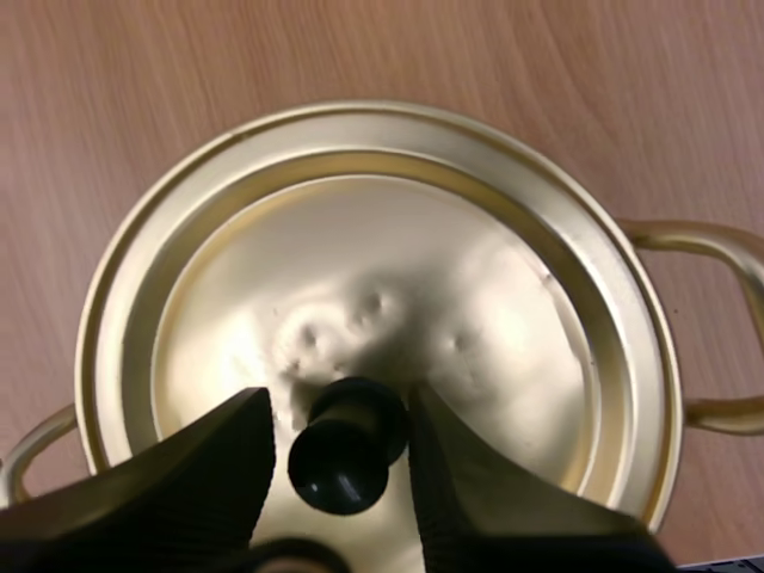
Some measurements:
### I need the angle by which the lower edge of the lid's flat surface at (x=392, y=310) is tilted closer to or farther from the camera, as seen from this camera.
farther from the camera by 11 deg

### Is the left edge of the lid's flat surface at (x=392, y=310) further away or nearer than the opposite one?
further away

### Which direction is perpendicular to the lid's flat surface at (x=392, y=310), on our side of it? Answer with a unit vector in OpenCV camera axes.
x=-0.17, y=0.14, z=-0.98

